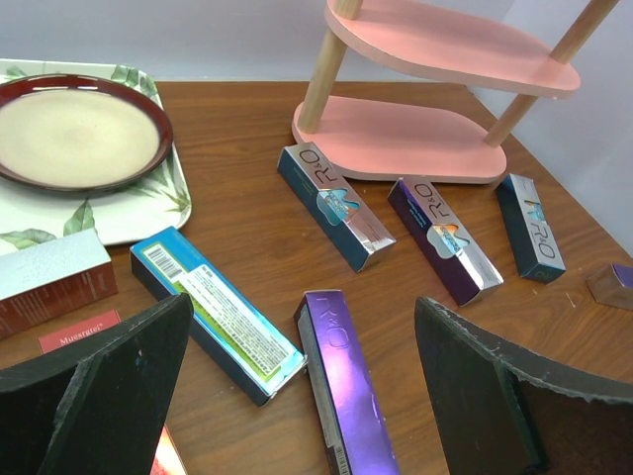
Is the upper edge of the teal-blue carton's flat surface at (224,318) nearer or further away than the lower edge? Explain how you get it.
Normal (right, down, forward): [0.29, -0.59, -0.75]
Result: further away
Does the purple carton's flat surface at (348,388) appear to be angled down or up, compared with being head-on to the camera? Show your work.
Normal (right, down, forward): [0.27, -0.59, -0.76]
Result: up
